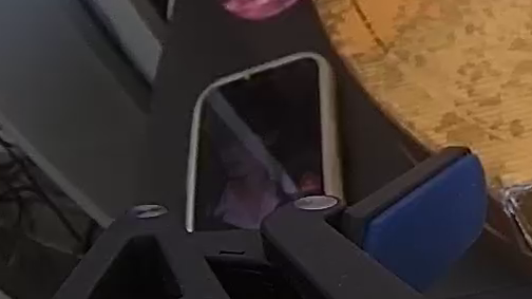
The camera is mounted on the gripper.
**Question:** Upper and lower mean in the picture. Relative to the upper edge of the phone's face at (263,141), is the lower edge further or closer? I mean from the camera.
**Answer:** closer

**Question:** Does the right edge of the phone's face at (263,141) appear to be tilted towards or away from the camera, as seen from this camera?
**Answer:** towards

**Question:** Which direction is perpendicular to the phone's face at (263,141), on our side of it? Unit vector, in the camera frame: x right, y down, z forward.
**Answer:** [-0.48, -0.54, -0.70]

